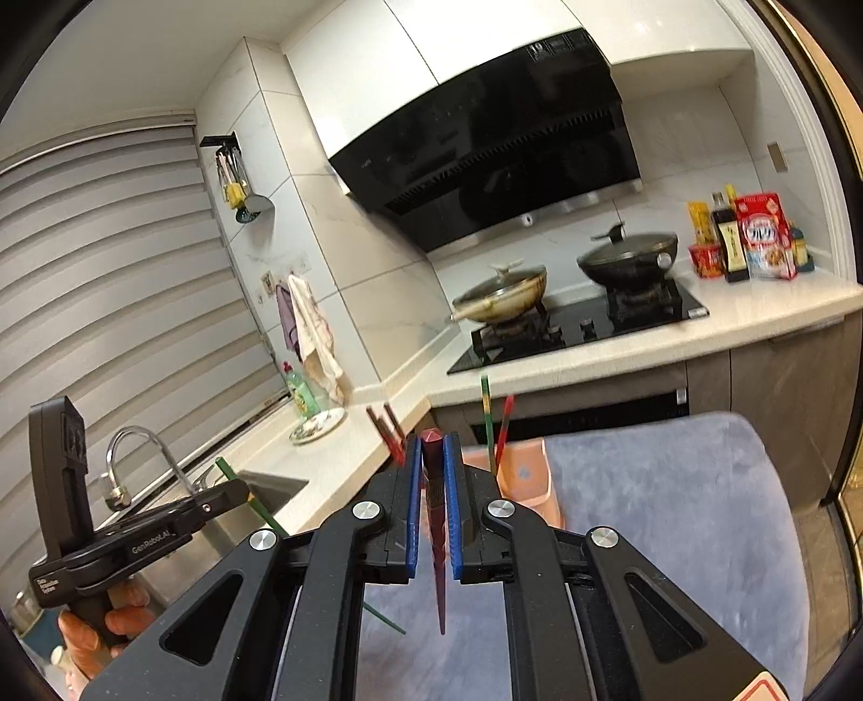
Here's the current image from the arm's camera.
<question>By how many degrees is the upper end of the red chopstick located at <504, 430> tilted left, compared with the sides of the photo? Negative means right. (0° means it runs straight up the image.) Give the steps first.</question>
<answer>Ends: upper <511, 395>; lower <496, 465>
Result: -12</answer>
